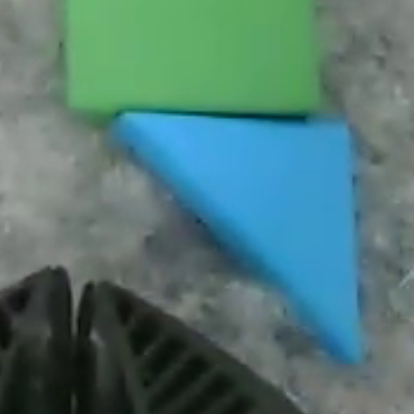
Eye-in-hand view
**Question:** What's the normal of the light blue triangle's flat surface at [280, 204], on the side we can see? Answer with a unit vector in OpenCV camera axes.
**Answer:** x=0.31, y=-0.09, z=-0.95

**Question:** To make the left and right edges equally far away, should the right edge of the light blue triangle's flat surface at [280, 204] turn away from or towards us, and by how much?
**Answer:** turn it towards us by 22°

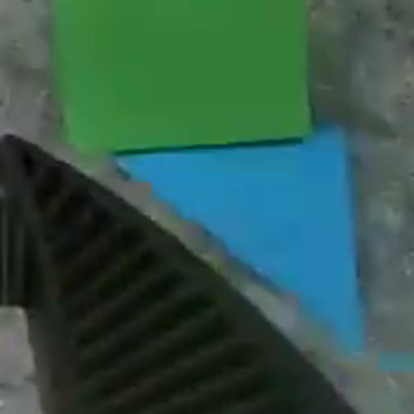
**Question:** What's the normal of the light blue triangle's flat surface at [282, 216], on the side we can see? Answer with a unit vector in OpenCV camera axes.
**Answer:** x=0.17, y=0.27, z=-0.95

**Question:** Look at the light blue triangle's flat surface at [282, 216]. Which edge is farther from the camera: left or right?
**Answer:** the right edge

